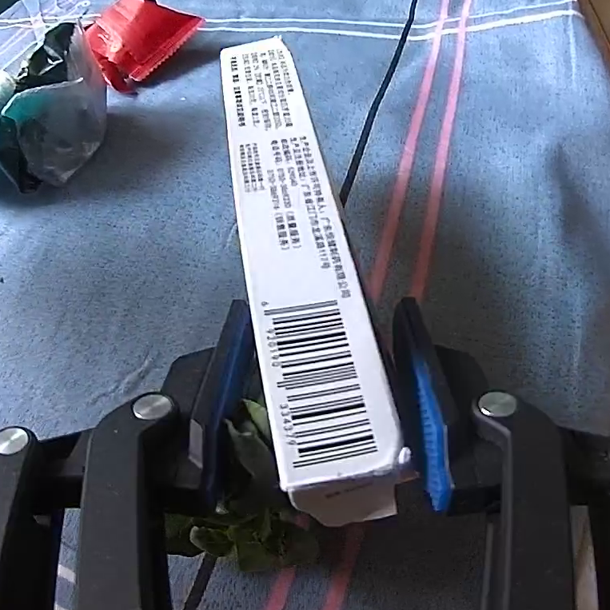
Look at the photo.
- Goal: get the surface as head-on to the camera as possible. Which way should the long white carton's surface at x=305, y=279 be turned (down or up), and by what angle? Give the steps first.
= Normal (right, down, forward): [-0.05, -0.45, -0.89]
Result: Turn it down by 30°
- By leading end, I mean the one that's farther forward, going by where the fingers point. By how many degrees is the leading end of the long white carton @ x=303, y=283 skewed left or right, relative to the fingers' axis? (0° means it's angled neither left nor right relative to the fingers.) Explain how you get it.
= Ends: upper x=256, y=39; lower x=357, y=524
Axis, lower to upper (right, down, forward): [-0.18, -0.87, 0.46]
Fingers: [0.04, -0.47, 0.88]
Result: Left by 14°
